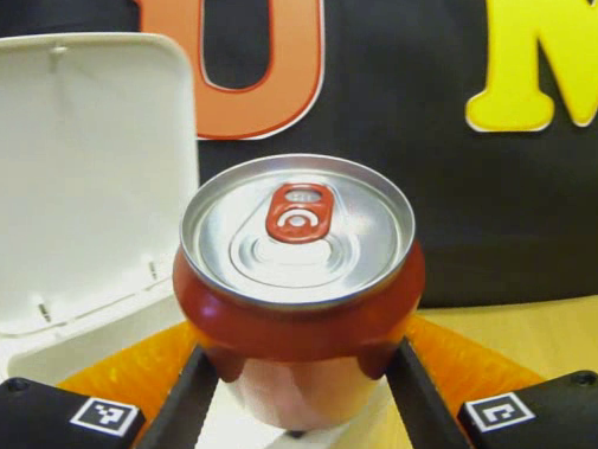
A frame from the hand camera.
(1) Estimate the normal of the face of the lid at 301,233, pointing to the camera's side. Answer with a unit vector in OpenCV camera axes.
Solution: x=-0.03, y=-0.48, z=-0.88
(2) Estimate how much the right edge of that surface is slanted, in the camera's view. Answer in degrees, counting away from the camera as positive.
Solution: -2
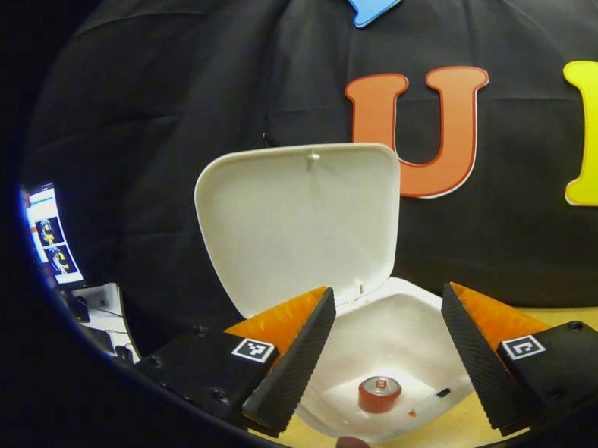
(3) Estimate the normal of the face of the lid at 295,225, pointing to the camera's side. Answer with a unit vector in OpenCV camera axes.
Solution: x=0.40, y=0.34, z=-0.85
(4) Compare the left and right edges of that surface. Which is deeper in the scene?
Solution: right
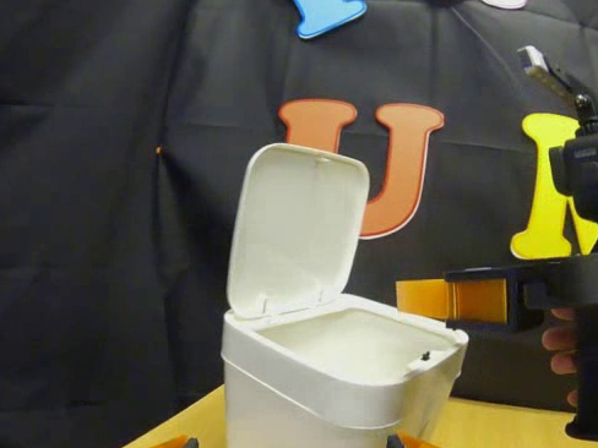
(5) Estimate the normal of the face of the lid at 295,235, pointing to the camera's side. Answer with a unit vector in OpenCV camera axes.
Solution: x=0.72, y=0.18, z=-0.67
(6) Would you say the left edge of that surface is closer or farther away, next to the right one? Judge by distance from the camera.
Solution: closer
